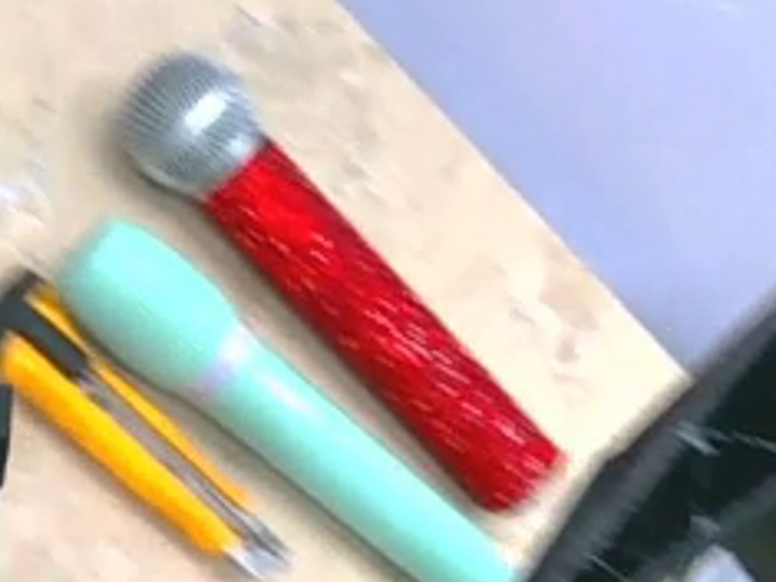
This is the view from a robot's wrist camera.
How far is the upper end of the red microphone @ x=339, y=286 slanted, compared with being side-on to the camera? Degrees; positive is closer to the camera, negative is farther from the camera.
14

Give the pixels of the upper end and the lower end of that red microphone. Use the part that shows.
x=145, y=76 and x=530, y=495

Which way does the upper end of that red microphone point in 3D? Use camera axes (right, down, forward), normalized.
(-0.65, -0.71, -0.26)

